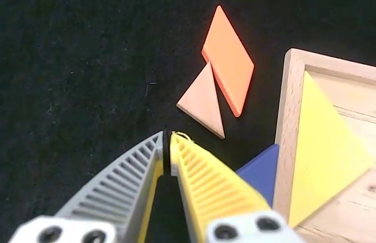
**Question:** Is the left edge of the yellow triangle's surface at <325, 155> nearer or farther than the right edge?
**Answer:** Nearer

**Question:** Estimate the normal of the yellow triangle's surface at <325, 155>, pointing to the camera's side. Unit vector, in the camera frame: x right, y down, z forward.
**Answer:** [0.11, -0.19, -0.98]

